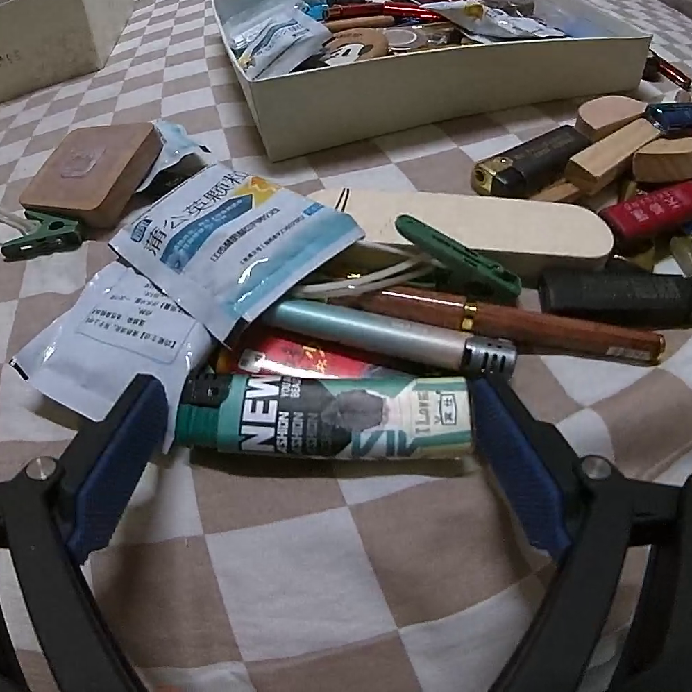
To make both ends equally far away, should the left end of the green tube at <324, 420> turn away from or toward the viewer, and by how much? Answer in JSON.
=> {"turn": "toward", "degrees": 4}
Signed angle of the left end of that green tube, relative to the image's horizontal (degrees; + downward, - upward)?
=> -2
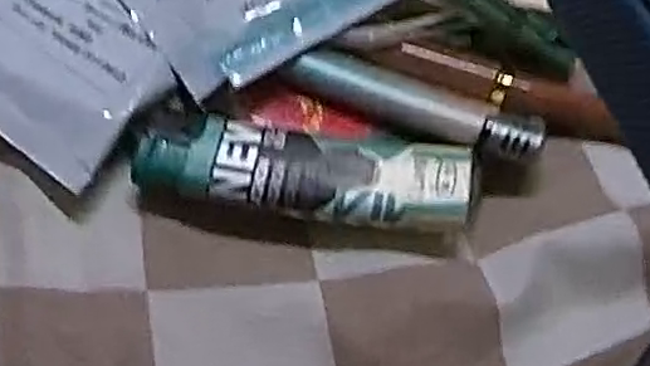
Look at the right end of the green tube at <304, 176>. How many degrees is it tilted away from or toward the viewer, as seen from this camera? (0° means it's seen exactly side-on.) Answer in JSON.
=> {"direction": "toward", "degrees": 1}
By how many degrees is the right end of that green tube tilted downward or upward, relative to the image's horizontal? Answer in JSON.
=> {"direction": "down", "degrees": 10}
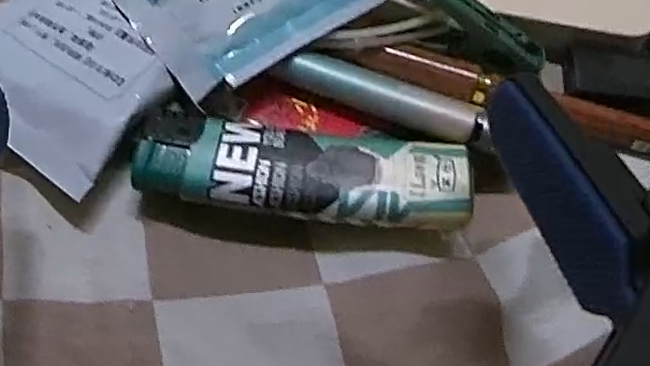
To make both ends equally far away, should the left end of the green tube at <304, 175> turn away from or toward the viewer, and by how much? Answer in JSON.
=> {"turn": "away", "degrees": 2}
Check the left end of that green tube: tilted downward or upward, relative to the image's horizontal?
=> Up.
